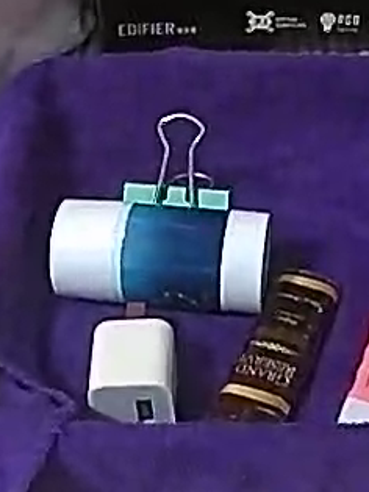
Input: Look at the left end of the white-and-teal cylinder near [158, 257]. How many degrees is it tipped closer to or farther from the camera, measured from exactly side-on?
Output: 10 deg farther
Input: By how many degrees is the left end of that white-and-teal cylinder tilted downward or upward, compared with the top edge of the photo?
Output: 5 deg up
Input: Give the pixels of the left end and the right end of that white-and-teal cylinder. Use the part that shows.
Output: [49, 248] and [267, 268]
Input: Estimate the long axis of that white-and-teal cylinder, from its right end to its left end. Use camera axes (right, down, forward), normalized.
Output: x=-0.99, y=-0.09, z=0.14
